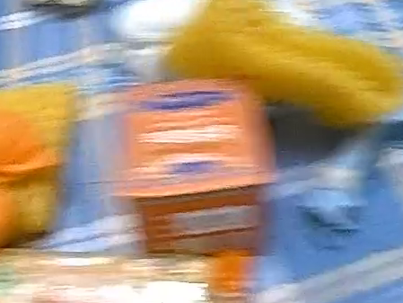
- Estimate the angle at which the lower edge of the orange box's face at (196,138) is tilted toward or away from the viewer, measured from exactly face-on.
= Toward by 39 degrees.
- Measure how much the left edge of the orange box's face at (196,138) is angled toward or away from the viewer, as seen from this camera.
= Away by 9 degrees.
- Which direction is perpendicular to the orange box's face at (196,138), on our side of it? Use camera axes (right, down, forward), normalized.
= [-0.11, -0.61, -0.78]
